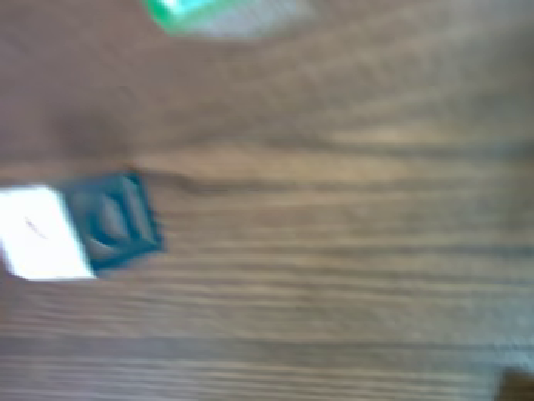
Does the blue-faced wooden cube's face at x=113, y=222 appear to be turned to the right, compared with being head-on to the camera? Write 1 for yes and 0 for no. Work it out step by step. Normal (right, down, forward): x=0.80, y=-0.09, z=-0.59
Result: 1
